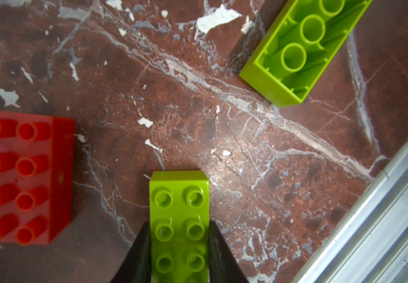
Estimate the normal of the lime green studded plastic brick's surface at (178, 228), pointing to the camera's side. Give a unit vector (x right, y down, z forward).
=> x=0.18, y=0.01, z=-0.98
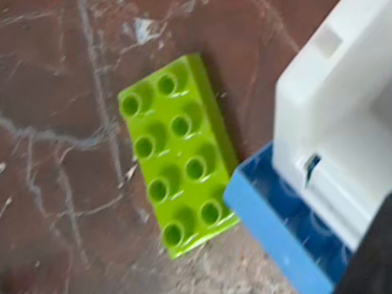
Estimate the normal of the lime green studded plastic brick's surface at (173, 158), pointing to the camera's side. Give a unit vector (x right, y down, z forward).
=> x=-0.54, y=0.15, z=-0.83
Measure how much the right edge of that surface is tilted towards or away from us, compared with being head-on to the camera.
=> towards by 34 degrees
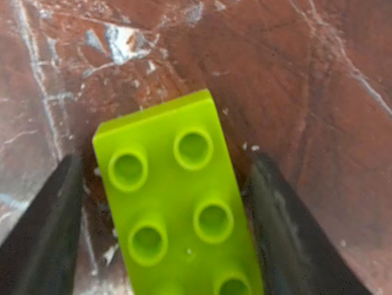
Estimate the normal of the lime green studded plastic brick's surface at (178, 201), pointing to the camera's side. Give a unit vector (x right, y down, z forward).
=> x=0.06, y=0.33, z=-0.94
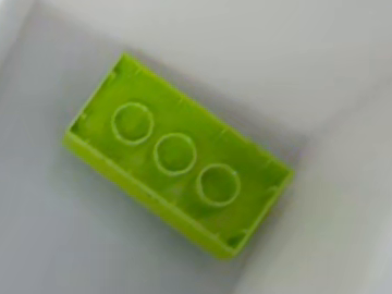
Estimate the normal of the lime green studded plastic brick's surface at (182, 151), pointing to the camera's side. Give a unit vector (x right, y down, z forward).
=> x=0.28, y=-0.28, z=-0.92
